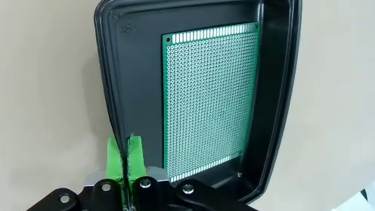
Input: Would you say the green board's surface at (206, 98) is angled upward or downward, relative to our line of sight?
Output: Down.
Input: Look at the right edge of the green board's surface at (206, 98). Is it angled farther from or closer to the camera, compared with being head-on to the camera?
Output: Farther.
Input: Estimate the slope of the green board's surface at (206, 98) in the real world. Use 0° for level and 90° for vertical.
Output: 5°.
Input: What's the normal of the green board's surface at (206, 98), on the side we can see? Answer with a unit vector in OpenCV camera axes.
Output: x=0.44, y=0.46, z=-0.77
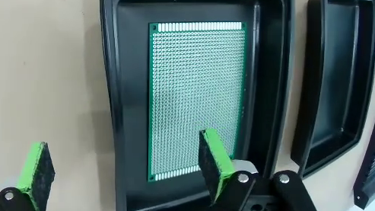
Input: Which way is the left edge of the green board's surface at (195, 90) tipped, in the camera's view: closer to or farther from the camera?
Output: Closer.
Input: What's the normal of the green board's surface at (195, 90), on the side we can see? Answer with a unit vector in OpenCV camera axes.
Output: x=0.48, y=0.32, z=-0.82
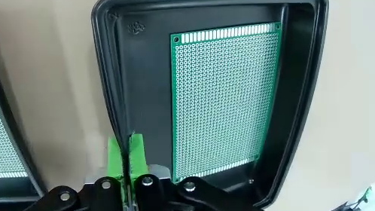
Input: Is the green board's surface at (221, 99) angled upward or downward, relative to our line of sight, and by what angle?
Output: Down by 33°.
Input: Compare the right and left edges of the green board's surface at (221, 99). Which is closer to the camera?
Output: Left.
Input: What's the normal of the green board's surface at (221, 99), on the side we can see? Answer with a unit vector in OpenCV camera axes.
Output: x=0.33, y=0.51, z=-0.79
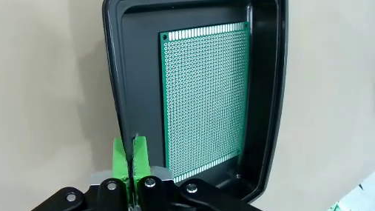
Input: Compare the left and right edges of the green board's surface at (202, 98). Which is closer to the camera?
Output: Left.
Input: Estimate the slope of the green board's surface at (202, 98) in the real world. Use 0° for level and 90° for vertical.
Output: 4°.
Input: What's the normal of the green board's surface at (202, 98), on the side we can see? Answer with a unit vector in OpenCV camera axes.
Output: x=0.50, y=0.37, z=-0.78
